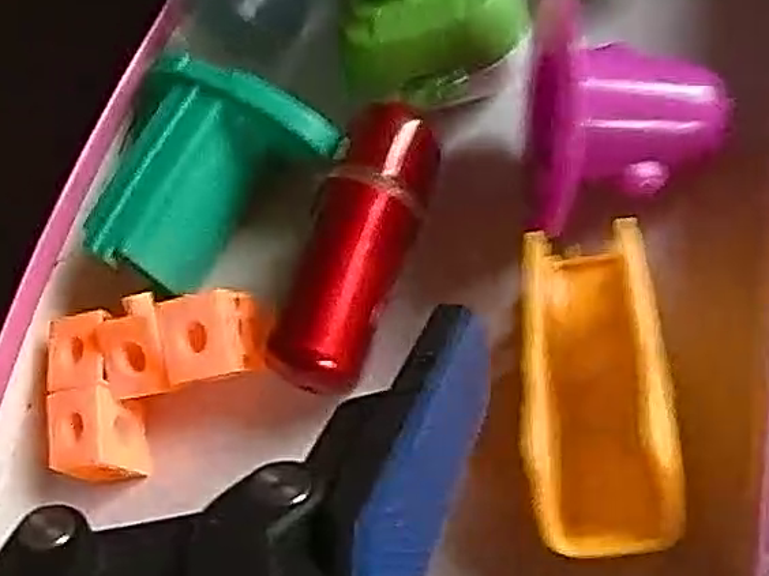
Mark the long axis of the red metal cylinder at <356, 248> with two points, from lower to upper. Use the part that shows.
<309, 390> and <409, 107>
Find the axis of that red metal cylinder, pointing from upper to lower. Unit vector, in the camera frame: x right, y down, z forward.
(-0.31, 0.91, -0.29)
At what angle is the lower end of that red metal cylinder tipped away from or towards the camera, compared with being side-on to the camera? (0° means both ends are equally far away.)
towards by 19 degrees
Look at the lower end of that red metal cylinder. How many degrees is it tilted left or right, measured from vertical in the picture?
left by 19 degrees
